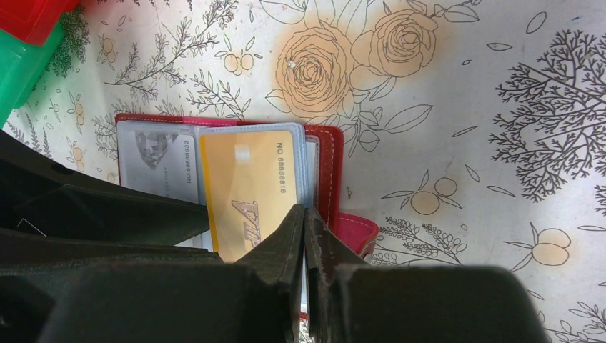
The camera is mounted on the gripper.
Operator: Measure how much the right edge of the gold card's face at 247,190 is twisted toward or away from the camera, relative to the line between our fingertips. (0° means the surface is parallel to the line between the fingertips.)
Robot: Toward by 21 deg.
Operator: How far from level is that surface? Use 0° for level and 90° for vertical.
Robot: 5 deg.
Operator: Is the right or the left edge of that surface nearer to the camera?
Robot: Right.
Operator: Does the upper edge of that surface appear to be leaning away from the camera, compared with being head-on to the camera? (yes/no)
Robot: No.
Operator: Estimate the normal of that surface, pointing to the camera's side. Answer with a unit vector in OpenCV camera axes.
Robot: x=-0.37, y=0.19, z=-0.91
